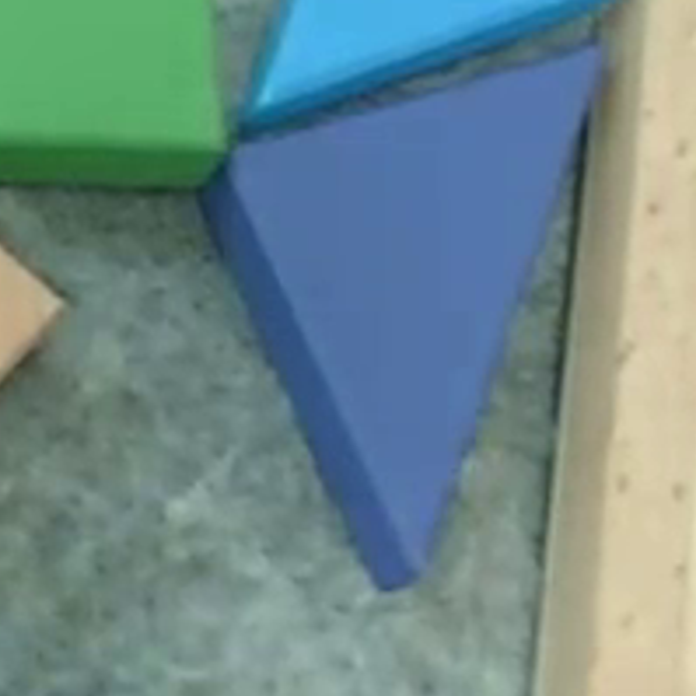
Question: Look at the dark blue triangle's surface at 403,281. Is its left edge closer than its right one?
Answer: yep

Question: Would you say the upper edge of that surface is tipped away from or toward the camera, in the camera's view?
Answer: away

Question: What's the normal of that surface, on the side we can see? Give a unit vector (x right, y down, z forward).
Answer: [0.43, -0.37, -0.83]

